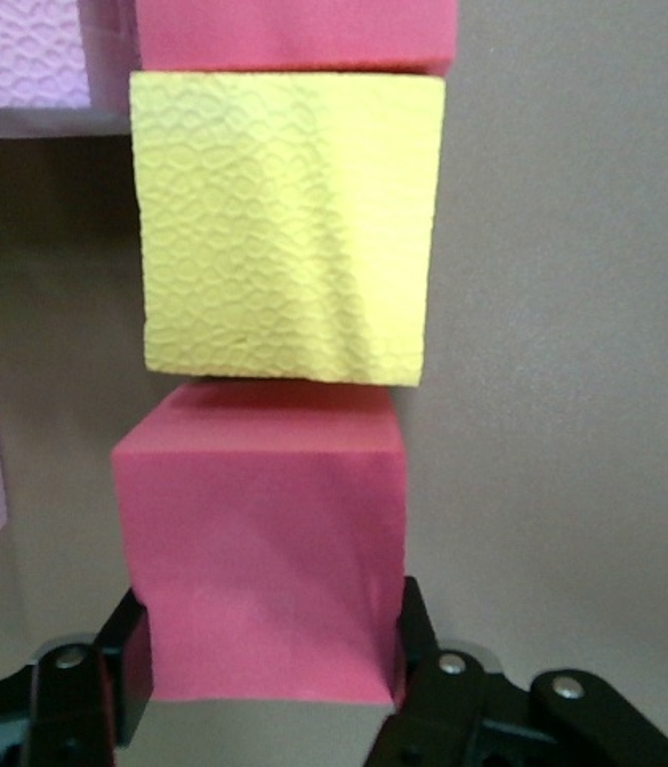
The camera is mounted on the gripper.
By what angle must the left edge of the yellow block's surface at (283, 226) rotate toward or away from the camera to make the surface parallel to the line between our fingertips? Turn it 5 degrees toward the camera.
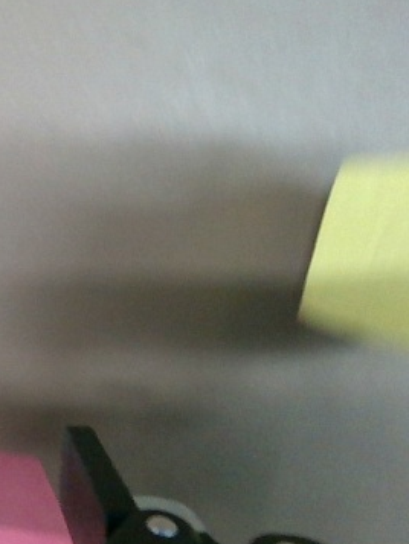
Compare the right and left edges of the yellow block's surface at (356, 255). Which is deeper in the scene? Left.
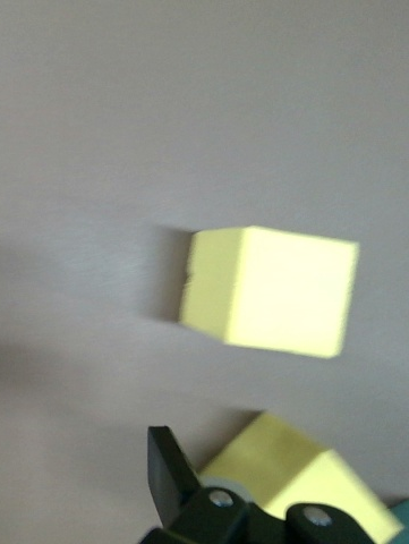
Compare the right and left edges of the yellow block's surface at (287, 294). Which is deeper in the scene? Right.
